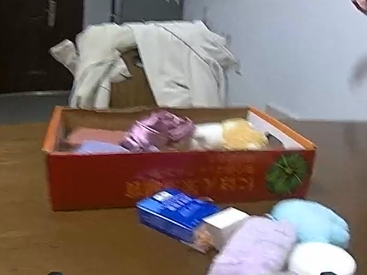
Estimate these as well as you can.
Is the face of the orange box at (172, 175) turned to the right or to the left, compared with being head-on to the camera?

to the right

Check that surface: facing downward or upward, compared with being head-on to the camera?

downward

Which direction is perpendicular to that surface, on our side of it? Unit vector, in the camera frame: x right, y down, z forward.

[0.22, 0.35, -0.91]

